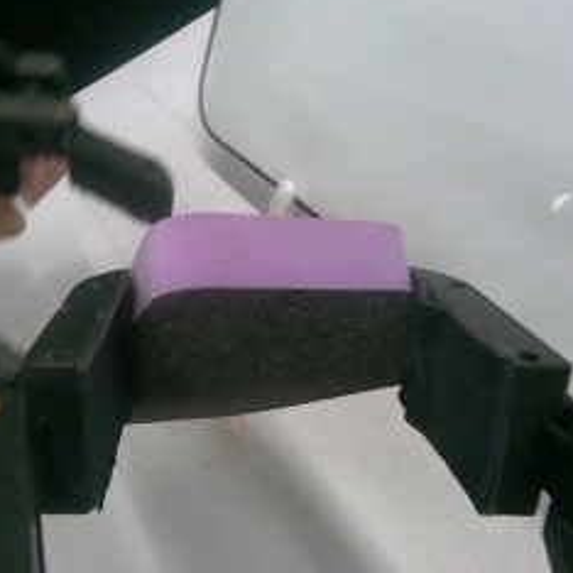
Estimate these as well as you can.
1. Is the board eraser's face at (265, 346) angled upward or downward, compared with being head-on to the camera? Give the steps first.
Normal (right, down, forward): [0.26, 0.48, -0.84]
Result: Down.
